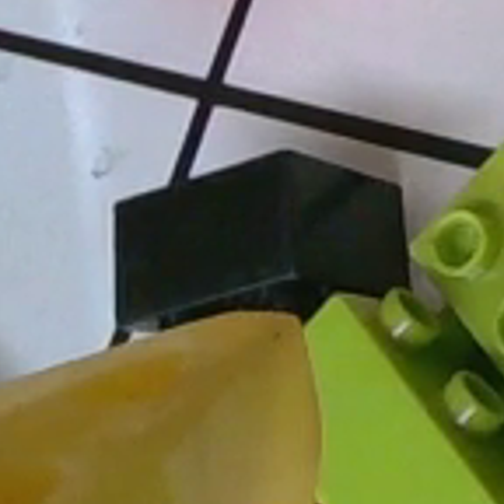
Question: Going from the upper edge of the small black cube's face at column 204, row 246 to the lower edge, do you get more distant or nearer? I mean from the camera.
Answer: Nearer

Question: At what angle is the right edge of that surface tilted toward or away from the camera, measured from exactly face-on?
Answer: 39° toward the camera

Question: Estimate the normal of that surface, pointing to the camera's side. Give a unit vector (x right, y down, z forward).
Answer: (-0.60, -0.16, -0.79)

